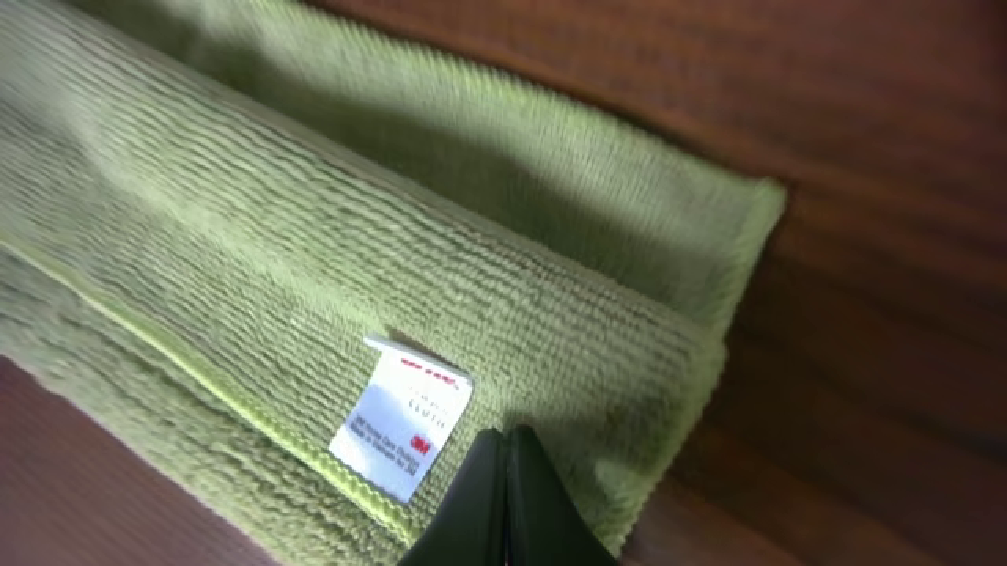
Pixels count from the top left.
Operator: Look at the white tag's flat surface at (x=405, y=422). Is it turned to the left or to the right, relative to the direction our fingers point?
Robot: to the left
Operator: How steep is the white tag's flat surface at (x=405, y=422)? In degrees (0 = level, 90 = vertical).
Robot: 1°
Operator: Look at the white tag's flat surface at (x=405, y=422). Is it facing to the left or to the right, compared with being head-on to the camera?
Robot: to the left
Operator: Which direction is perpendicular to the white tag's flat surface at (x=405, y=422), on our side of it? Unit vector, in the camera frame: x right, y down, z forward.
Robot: x=-0.29, y=0.04, z=-0.96
